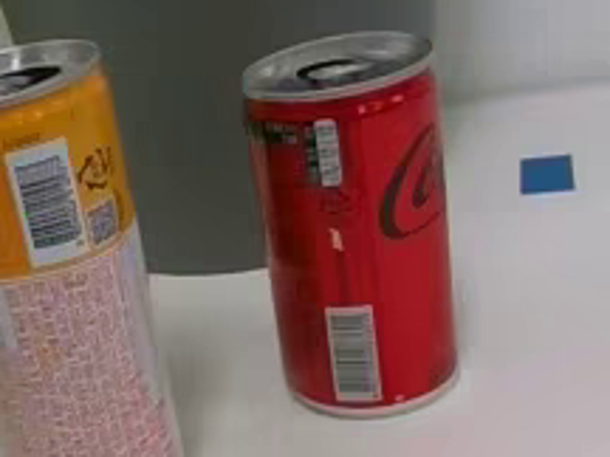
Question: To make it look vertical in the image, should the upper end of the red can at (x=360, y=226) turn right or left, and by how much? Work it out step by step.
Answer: Ends: upper (x=341, y=36); lower (x=379, y=413)
Result: turn it 6° right

